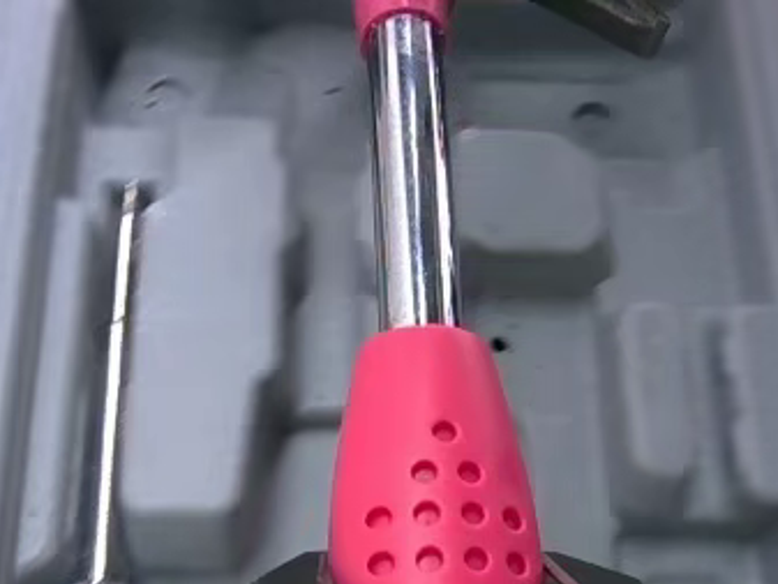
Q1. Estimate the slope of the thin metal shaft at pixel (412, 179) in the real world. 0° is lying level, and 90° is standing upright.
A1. 4°

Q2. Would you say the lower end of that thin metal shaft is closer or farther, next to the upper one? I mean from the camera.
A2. closer

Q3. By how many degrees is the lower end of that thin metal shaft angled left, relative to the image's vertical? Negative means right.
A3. -3

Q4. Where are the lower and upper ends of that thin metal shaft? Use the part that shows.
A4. (420, 326) and (404, 15)

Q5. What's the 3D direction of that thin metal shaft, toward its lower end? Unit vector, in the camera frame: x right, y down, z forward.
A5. x=0.04, y=0.87, z=-0.49

